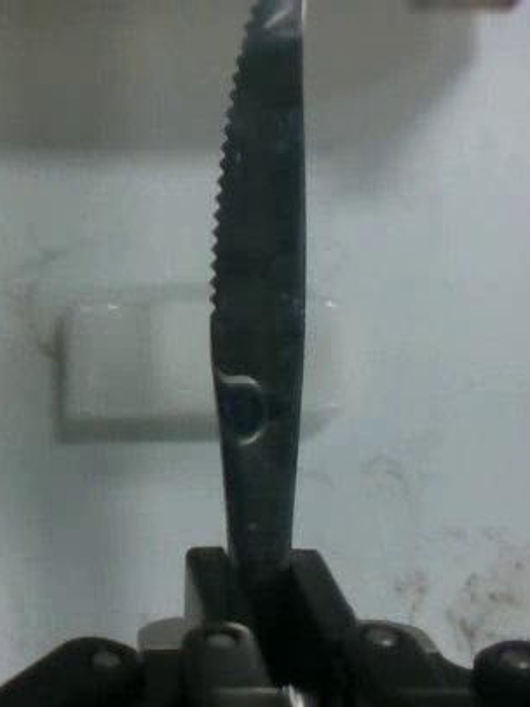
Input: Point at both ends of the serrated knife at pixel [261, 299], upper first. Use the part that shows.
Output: [267, 0] and [257, 577]
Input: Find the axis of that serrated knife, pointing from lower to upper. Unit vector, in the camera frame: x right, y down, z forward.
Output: (0.01, -0.98, -0.19)
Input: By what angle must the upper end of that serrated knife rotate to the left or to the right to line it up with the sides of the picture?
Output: Turn it left by 1°
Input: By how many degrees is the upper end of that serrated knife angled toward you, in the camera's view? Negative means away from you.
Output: 9
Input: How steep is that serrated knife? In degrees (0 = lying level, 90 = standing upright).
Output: 20°
